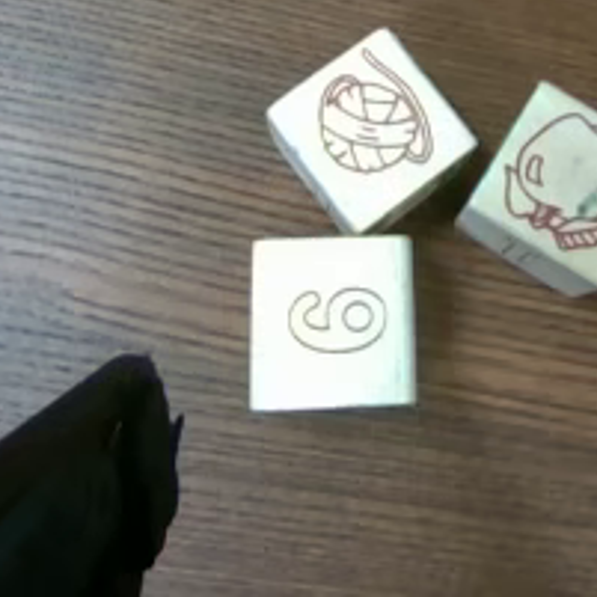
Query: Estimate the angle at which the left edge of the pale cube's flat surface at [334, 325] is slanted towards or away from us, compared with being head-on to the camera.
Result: Away by 3 degrees.
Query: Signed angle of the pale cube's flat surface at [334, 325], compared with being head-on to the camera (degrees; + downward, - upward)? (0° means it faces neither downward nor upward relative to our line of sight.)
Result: -2
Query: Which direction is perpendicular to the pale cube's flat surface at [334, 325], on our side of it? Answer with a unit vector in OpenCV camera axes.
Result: [-0.08, -0.06, -0.99]
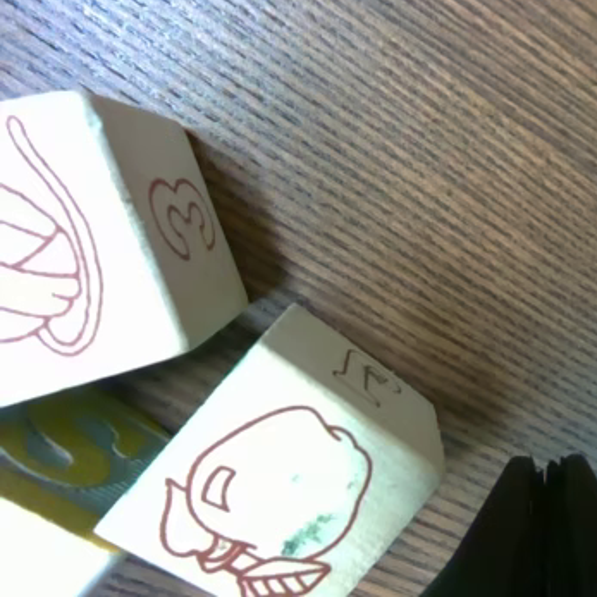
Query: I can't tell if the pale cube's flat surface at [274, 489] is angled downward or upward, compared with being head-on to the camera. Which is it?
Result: Down.
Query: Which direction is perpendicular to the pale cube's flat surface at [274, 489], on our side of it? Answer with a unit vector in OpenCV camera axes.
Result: [-0.13, 0.16, -0.98]
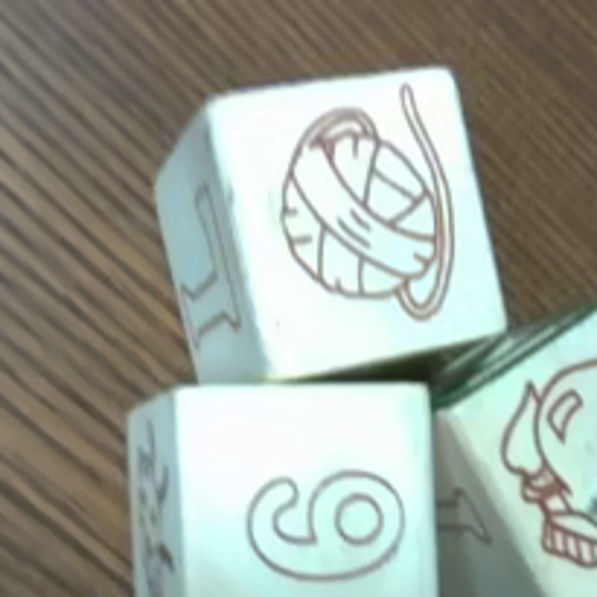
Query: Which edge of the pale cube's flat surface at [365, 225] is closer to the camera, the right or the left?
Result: Left.
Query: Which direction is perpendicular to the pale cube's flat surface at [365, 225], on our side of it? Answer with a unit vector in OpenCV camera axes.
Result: [0.32, -0.23, -0.92]
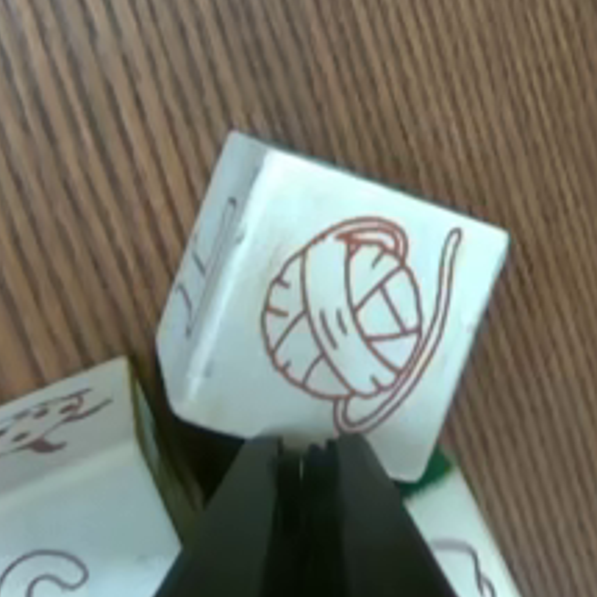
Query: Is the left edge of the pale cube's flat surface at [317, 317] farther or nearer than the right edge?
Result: Nearer.
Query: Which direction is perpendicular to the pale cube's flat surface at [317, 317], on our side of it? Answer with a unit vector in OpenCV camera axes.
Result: [0.16, 0.21, -0.96]
